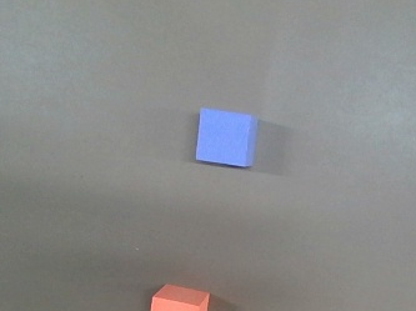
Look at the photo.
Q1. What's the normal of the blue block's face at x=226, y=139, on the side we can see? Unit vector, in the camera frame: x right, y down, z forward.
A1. x=-0.27, y=0.09, z=-0.96

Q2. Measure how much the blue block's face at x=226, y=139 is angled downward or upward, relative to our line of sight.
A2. downward by 3 degrees

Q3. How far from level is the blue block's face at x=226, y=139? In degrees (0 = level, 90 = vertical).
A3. 5 degrees

